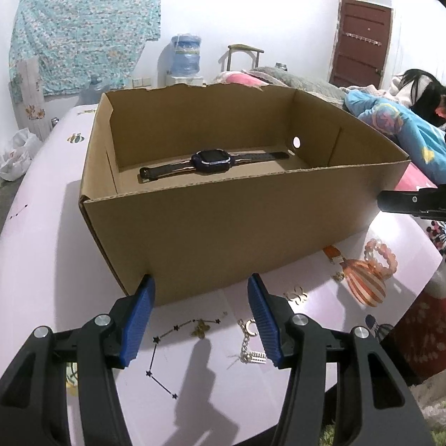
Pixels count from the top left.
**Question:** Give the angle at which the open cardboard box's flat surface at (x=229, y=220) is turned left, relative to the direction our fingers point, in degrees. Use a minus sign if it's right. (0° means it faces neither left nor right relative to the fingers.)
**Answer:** -21

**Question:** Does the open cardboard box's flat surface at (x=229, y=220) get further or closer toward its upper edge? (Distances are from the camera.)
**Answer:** Closer.

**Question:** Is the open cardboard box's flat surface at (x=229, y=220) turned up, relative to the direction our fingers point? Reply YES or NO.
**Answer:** NO

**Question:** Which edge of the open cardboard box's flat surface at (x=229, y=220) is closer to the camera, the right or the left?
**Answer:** Left.

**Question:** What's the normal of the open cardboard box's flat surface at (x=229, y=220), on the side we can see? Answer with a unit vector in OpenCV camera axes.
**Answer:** (0.37, 0.71, -0.60)

